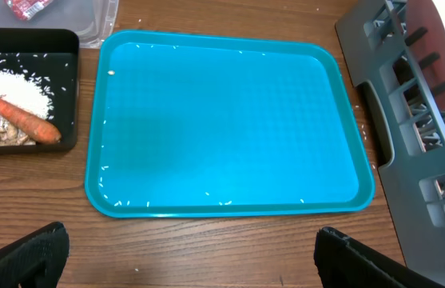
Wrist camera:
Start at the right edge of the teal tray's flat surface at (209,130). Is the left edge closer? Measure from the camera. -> Yes
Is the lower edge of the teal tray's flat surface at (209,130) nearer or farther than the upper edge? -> Nearer
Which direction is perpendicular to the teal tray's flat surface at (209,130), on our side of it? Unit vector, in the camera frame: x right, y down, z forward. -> [0.24, -0.38, -0.89]
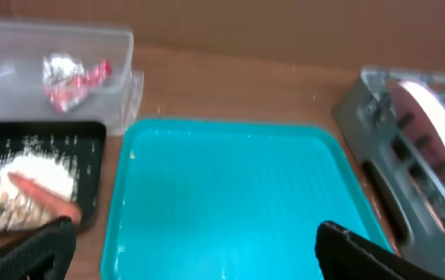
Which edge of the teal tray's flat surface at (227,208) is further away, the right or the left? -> Right
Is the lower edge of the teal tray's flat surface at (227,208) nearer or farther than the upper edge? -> Nearer
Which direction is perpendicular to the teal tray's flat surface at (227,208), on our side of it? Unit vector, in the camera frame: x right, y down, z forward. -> [0.19, -0.63, -0.75]
